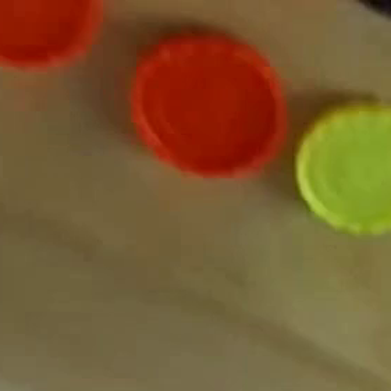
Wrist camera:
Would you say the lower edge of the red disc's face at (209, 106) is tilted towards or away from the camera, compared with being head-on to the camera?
Away.
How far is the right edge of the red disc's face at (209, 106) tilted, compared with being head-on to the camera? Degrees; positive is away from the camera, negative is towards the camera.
-5
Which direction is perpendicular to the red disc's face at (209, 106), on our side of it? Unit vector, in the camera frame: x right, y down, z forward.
(-0.07, 0.60, -0.80)
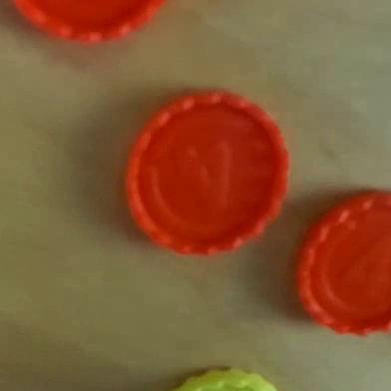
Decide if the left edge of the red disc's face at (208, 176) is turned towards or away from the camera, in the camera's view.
Towards.
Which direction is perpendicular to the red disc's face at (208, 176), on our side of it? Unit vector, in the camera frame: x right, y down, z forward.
(0.18, 0.30, -0.94)
